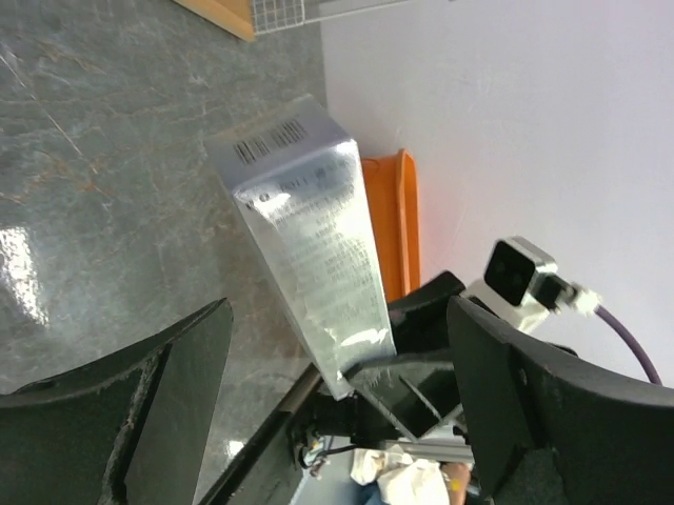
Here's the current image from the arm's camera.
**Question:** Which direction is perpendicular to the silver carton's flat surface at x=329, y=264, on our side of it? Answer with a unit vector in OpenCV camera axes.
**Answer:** (0.39, 0.66, -0.64)

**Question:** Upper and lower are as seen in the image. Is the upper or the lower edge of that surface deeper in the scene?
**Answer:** Lower

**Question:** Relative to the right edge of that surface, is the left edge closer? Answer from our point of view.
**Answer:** Yes

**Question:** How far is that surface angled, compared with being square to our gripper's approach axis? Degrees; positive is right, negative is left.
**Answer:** 24

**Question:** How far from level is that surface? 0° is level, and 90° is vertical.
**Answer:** 58°

